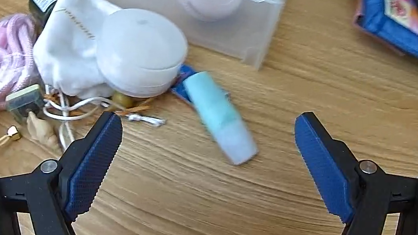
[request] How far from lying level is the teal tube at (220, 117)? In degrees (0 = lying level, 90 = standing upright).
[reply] 10 deg
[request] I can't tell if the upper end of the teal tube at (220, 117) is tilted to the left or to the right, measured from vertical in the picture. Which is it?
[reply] to the left
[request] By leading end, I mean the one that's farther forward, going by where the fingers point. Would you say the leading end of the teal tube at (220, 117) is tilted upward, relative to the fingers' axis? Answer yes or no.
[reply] yes
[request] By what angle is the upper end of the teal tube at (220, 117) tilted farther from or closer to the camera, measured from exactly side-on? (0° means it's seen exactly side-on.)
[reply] 9 deg farther from the camera
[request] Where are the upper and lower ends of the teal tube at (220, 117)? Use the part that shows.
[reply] (193, 73) and (247, 160)
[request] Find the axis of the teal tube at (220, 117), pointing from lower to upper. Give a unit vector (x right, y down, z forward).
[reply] [-0.50, -0.85, 0.17]
